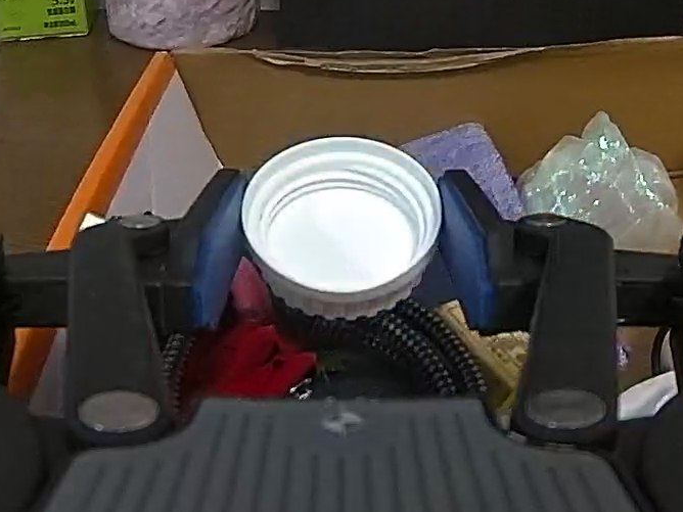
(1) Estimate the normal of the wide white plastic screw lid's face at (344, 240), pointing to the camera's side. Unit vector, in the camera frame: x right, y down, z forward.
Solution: (0.01, -0.44, -0.90)
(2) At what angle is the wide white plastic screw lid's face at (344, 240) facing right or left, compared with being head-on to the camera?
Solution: 1 degree right
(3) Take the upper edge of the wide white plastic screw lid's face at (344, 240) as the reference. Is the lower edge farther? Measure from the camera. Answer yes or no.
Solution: no
